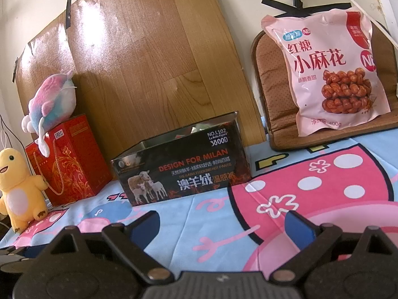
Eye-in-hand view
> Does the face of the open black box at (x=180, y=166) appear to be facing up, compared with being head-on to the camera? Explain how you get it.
Normal (right, down, forward): (-0.21, 0.29, -0.93)
Result: No.
